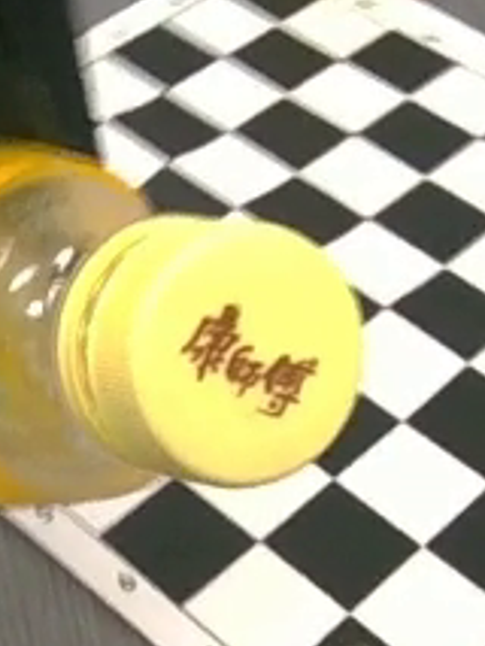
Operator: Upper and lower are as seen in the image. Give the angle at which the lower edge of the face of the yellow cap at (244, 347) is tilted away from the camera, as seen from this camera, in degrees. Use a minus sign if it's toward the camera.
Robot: 9
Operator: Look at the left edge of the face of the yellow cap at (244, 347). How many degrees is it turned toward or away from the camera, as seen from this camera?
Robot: 26 degrees toward the camera.
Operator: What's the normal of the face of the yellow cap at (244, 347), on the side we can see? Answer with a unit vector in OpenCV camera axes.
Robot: [0.44, 0.12, -0.89]
